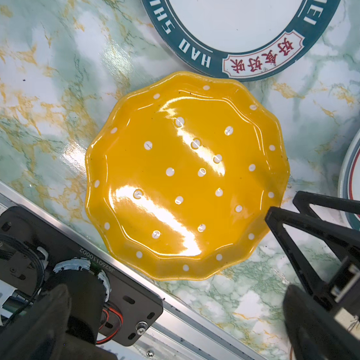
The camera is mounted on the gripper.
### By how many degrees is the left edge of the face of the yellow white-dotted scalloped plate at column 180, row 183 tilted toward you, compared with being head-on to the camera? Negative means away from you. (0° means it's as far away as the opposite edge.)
9

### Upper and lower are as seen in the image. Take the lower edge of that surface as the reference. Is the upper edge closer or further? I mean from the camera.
closer

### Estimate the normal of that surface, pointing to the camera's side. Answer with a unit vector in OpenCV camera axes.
x=0.15, y=0.30, z=-0.94

